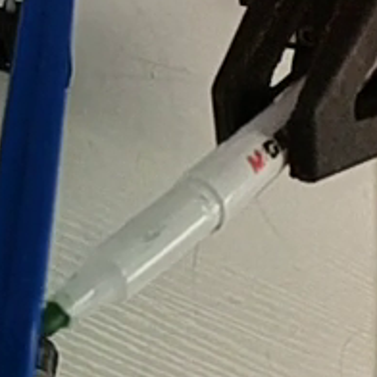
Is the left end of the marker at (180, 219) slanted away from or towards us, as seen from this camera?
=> towards us
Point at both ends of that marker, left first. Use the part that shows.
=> (41, 331) and (313, 100)
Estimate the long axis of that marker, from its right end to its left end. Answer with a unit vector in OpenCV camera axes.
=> [-0.60, 0.49, -0.63]
